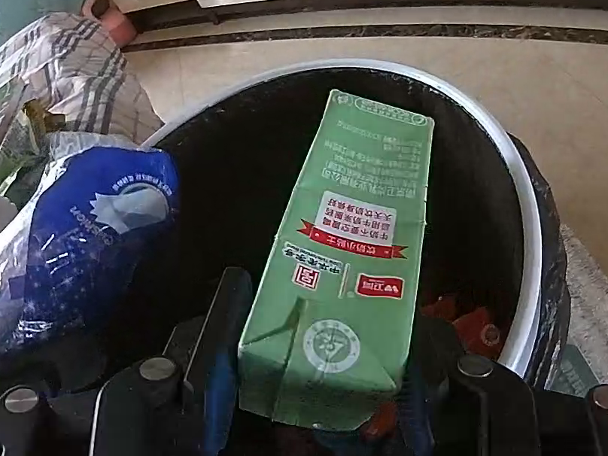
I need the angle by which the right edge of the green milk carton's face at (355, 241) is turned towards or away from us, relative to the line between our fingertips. away by 6°
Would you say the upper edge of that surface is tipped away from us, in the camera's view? yes
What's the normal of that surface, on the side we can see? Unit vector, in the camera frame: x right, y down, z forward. [0.10, -0.57, -0.82]
